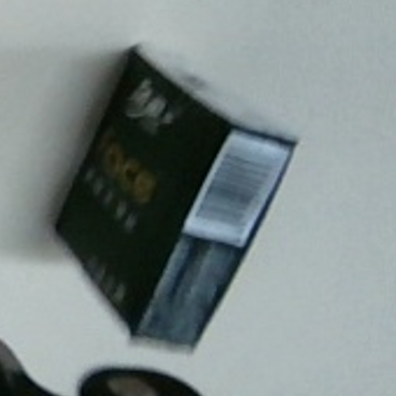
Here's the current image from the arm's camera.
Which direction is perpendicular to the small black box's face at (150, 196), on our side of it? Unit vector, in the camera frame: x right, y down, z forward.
(-0.72, -0.08, -0.69)

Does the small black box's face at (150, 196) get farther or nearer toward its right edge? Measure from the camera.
nearer

